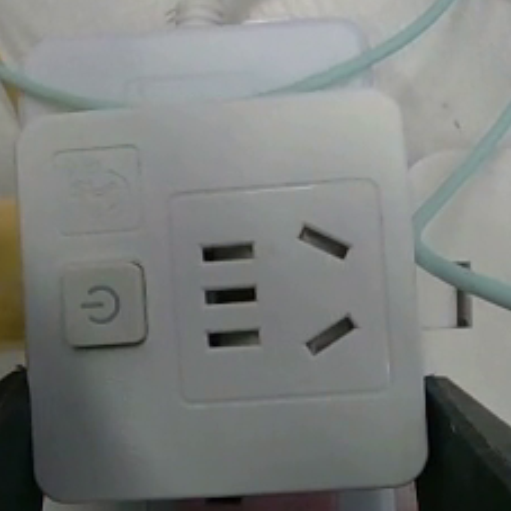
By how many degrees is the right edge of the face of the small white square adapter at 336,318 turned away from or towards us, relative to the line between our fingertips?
Towards by 5°.

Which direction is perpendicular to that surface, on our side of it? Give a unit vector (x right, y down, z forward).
(-0.07, -0.08, -0.99)

